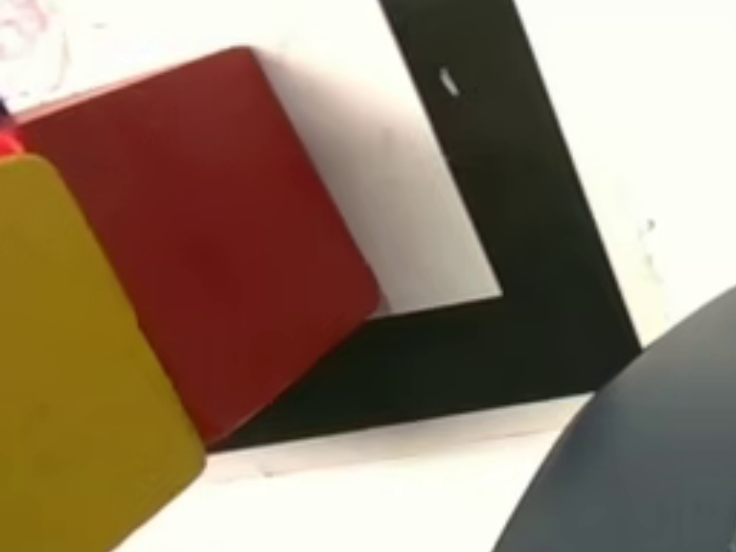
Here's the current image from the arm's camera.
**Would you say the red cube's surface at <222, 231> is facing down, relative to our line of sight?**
Nope.

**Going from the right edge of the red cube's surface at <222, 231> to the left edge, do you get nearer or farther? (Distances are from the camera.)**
Nearer.

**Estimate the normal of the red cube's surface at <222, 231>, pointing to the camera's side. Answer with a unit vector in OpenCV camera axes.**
(0.77, -0.19, -0.61)

